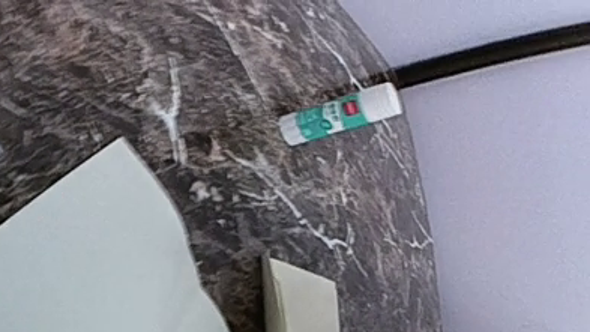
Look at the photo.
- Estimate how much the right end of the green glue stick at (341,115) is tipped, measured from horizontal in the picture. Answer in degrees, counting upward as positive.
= 17
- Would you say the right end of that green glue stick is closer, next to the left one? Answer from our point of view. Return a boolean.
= true
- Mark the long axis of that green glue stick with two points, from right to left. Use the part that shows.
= (400,98) and (282,134)
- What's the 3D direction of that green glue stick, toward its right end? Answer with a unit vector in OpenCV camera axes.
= x=0.89, y=-0.28, z=-0.37
